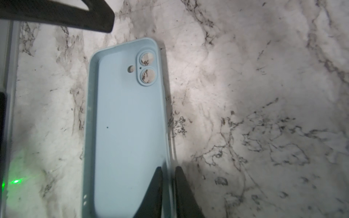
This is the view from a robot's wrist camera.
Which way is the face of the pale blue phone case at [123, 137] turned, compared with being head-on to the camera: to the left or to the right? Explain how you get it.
Normal (right, down, forward): x=-0.13, y=-0.19, z=-0.97
Result: to the left
